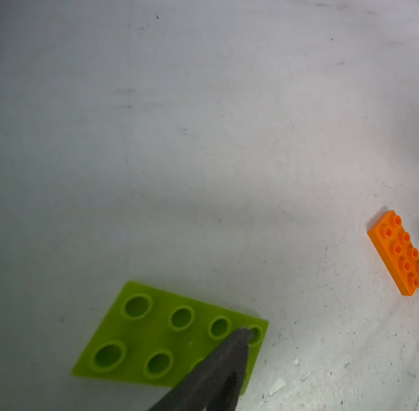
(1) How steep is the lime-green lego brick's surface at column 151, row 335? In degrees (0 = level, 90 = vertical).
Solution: 1 degree
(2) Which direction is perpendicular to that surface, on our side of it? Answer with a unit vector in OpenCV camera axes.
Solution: [0.15, -0.24, -0.96]
